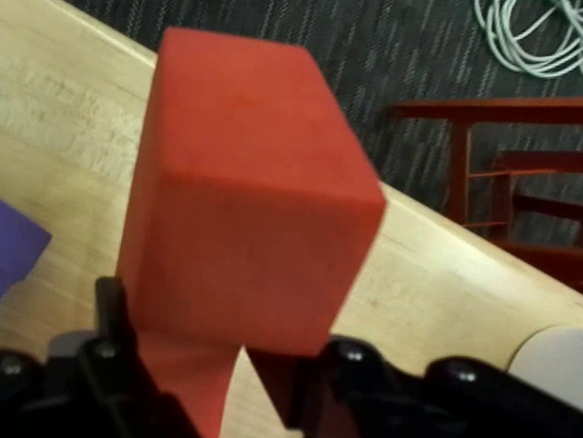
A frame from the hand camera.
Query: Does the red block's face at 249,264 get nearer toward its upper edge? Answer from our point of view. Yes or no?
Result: Yes
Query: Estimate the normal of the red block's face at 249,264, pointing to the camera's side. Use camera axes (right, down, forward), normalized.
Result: x=0.13, y=0.57, z=-0.81
